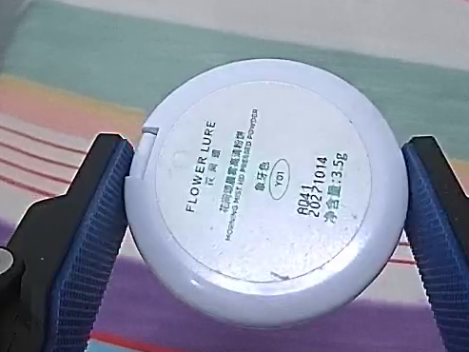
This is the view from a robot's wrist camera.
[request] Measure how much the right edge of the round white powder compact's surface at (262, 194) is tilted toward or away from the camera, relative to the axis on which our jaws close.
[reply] Toward by 1°.
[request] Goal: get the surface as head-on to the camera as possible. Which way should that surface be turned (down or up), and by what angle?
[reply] Turn it down by 16°.
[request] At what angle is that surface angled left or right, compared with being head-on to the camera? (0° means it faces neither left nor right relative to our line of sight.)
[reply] 0°.
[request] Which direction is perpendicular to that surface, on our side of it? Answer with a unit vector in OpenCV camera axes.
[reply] x=-0.04, y=-0.31, z=-0.95
